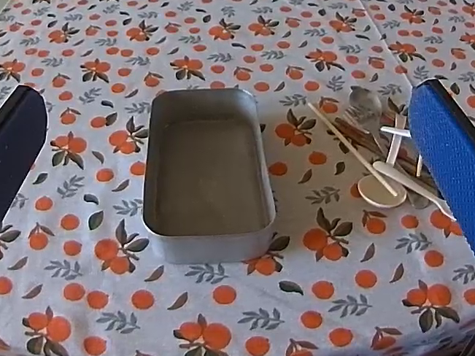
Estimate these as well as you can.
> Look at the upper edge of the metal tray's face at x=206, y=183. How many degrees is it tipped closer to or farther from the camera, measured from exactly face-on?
37 degrees farther from the camera.
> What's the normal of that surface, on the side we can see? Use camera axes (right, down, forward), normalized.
[0.01, -0.61, -0.79]
